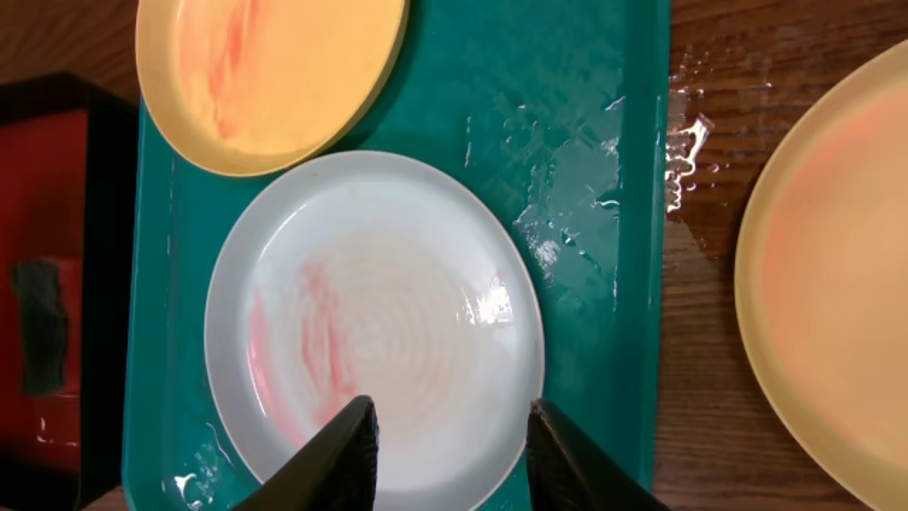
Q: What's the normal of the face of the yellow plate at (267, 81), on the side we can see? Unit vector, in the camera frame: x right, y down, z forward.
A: [-0.32, -0.02, -0.95]
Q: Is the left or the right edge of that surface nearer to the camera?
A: the right edge
